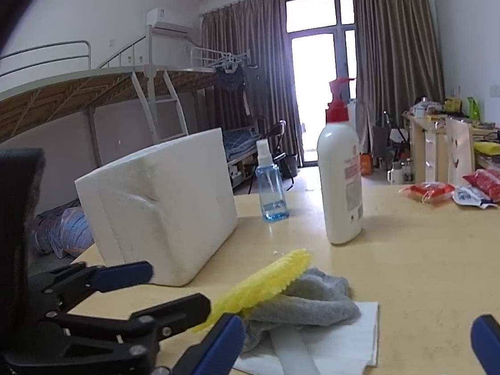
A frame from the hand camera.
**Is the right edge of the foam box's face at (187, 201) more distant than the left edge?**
Yes

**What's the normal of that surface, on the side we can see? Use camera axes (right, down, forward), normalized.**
x=0.89, y=-0.07, z=-0.44

